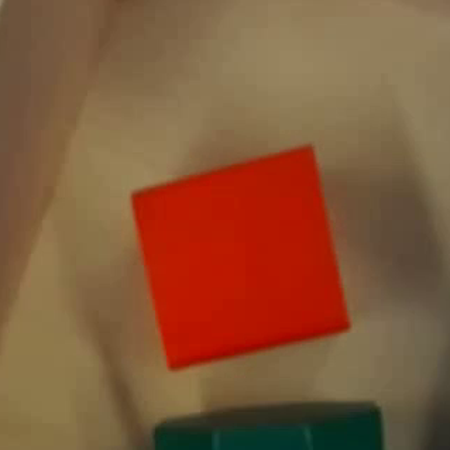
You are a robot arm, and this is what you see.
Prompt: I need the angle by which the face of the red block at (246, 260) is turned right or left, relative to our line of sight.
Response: left by 2 degrees

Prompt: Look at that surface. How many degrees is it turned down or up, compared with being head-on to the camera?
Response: up by 6 degrees

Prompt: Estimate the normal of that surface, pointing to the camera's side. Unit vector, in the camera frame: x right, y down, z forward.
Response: (-0.05, -0.14, -0.99)

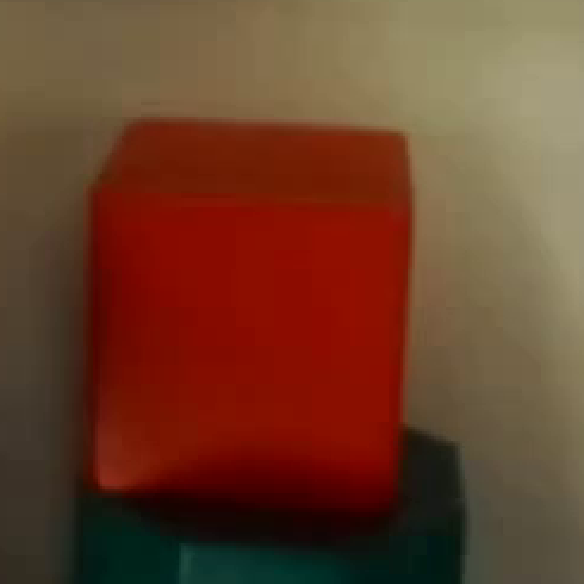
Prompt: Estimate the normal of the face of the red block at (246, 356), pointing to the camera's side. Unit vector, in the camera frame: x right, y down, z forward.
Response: (-0.02, 0.28, -0.96)

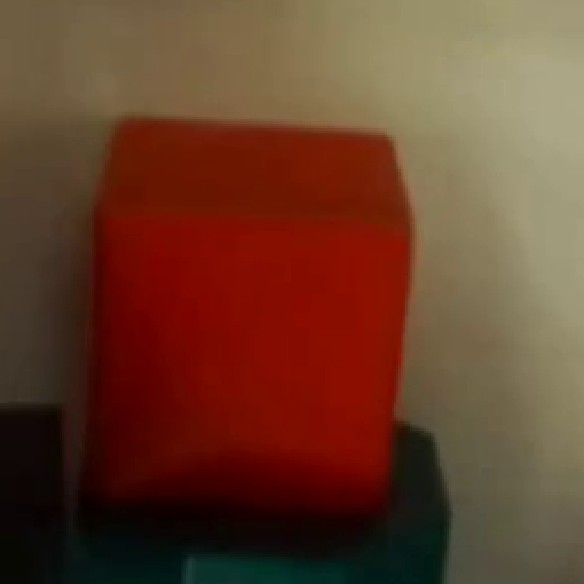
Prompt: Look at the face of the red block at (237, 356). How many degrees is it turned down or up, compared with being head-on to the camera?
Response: down by 20 degrees

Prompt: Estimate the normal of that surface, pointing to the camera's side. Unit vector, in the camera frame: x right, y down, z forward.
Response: (0.06, 0.31, -0.95)

